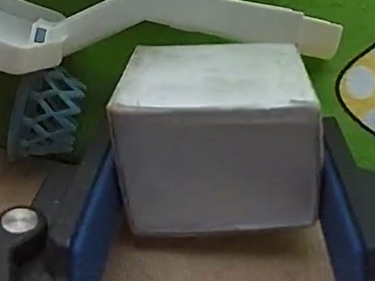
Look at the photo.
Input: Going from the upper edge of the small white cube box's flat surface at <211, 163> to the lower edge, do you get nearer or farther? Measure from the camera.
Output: farther
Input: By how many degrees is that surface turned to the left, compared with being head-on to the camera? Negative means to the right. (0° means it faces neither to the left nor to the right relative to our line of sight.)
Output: 2
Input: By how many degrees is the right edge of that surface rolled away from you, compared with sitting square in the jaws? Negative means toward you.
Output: -1
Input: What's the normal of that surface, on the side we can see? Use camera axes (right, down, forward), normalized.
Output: x=-0.08, y=0.44, z=-0.90
